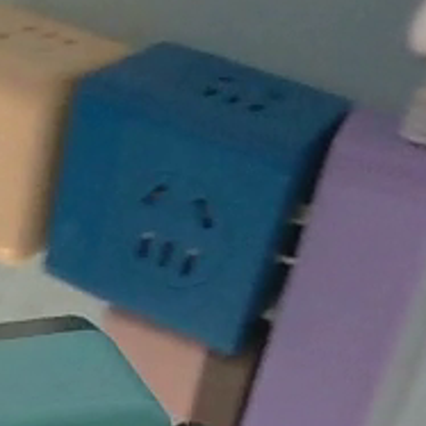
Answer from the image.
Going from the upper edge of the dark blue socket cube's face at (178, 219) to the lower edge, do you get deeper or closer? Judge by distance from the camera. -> Deeper
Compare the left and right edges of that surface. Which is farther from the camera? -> Left
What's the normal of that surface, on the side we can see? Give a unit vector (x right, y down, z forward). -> [-0.31, 0.30, -0.90]
